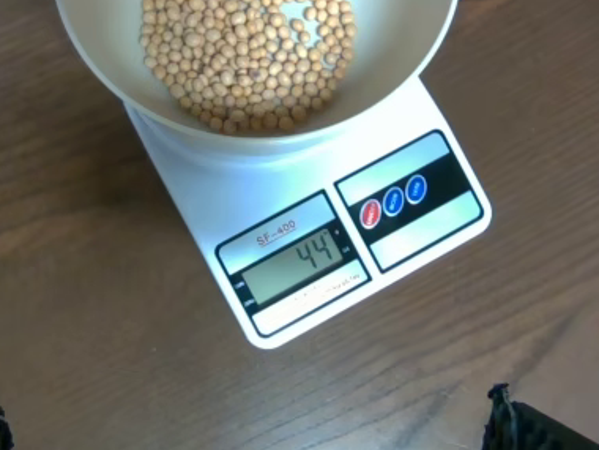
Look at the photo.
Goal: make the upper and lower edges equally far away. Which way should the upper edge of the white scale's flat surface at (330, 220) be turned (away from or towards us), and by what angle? turn it 7° towards us
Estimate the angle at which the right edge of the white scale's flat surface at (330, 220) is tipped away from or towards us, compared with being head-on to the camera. 12° away
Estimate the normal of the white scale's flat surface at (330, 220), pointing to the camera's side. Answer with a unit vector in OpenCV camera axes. (0.14, -0.12, -0.98)
